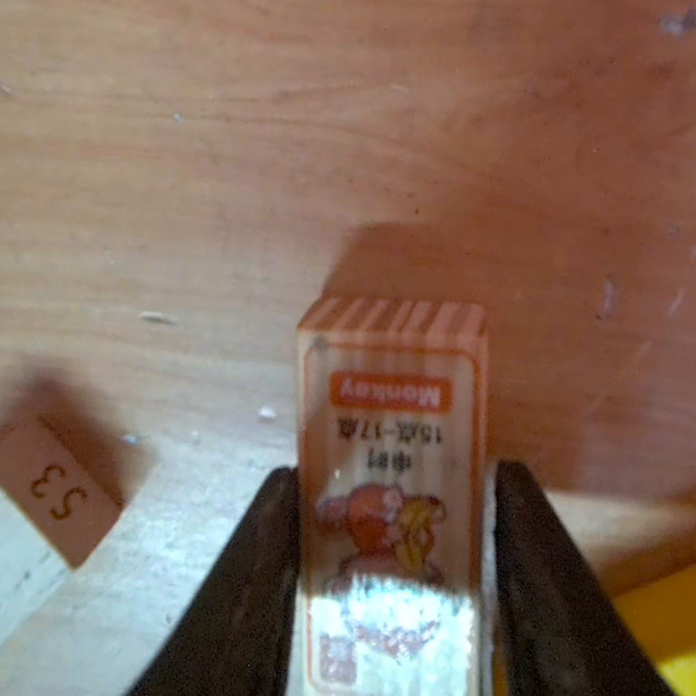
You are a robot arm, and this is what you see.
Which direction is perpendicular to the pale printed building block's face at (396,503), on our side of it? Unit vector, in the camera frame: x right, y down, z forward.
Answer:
[-0.19, 0.36, -0.91]
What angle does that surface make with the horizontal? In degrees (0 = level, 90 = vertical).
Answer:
2°
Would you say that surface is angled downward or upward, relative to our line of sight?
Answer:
down
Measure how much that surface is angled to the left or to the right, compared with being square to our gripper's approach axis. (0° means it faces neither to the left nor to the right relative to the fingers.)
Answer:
left by 6°
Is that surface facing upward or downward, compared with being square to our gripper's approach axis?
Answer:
up
